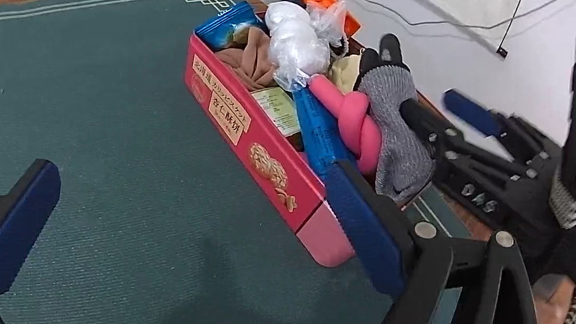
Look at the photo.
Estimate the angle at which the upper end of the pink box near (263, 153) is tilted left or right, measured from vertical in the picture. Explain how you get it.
Ends: upper (181, 42); lower (343, 262)
Result: 36° left
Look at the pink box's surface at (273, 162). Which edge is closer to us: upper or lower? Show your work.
Normal (right, down, forward): (-0.73, 0.33, -0.60)
Result: upper
